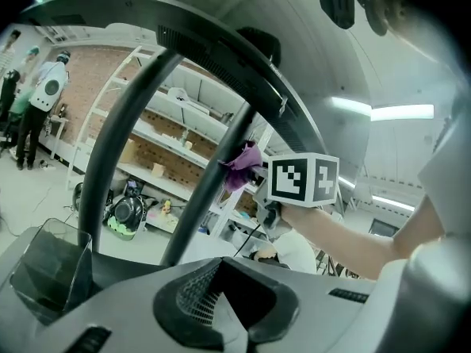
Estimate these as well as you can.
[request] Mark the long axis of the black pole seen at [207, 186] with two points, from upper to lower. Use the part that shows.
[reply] [251, 105] and [168, 267]
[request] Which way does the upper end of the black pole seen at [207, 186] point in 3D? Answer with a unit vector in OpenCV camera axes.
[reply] x=0.47, y=-0.88, z=0.11
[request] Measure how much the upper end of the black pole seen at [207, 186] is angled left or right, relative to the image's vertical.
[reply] right by 27°
